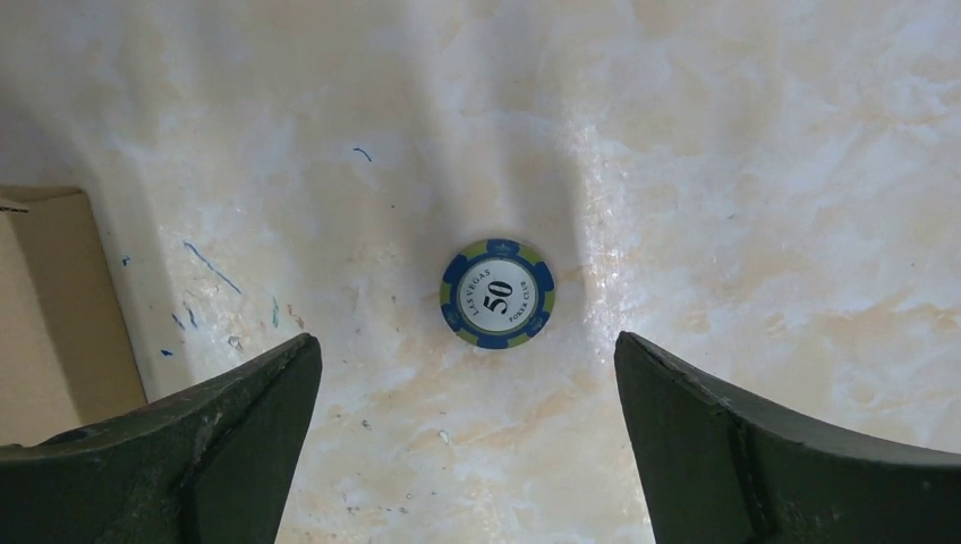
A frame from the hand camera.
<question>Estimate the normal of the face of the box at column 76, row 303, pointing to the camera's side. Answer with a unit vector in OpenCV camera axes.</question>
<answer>x=1.00, y=-0.06, z=0.06</answer>
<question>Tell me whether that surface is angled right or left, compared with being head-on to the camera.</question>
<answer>right</answer>
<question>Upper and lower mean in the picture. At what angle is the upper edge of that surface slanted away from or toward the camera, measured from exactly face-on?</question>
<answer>4 degrees away from the camera</answer>
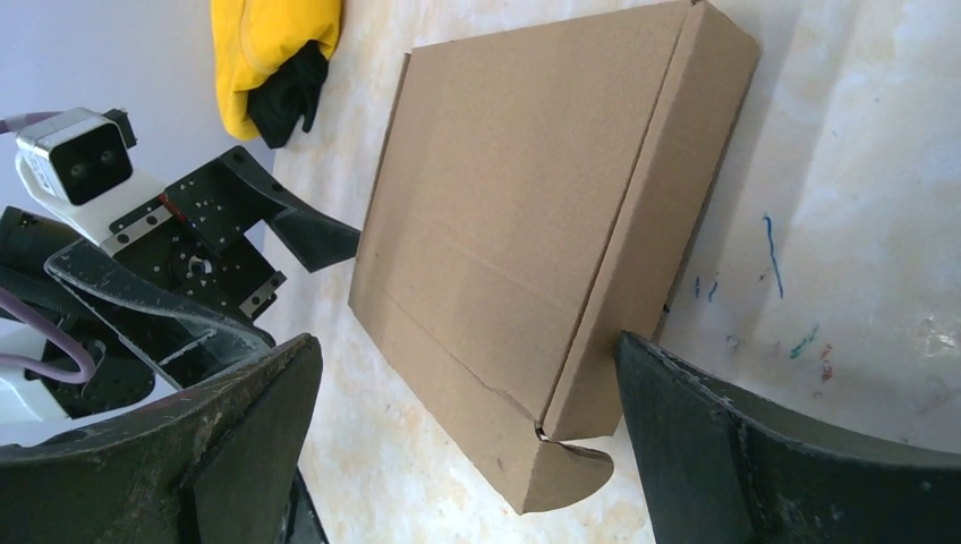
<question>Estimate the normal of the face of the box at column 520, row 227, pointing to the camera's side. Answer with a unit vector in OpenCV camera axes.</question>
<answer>x=-0.81, y=-0.12, z=-0.57</answer>
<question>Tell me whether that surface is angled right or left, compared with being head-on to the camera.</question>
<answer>left</answer>
